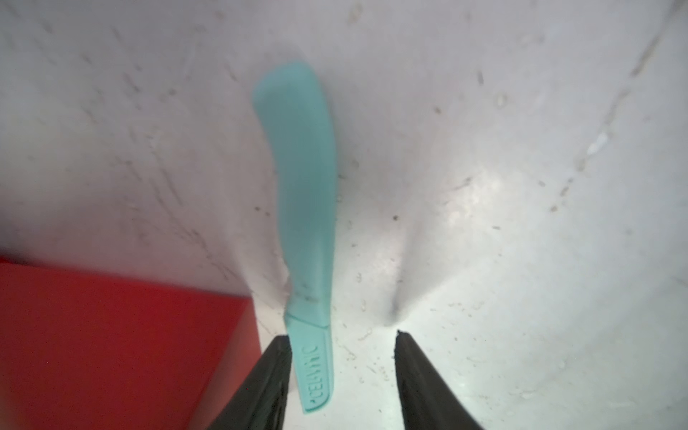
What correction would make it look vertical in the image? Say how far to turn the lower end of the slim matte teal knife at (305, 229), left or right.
turn it 3° left
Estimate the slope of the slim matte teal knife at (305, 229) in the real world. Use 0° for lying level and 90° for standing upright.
3°
